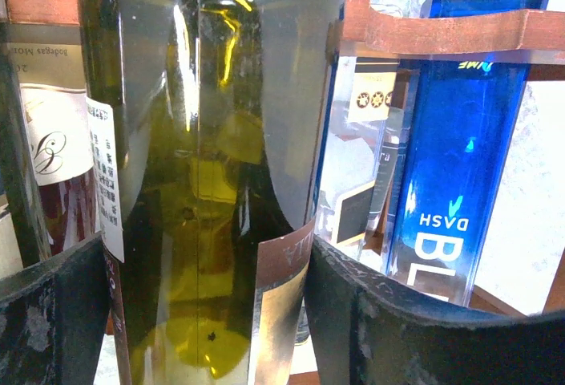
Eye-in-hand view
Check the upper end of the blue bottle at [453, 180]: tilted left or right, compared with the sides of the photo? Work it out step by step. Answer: Ends: upper [484, 54]; lower [425, 295]
Result: Right.
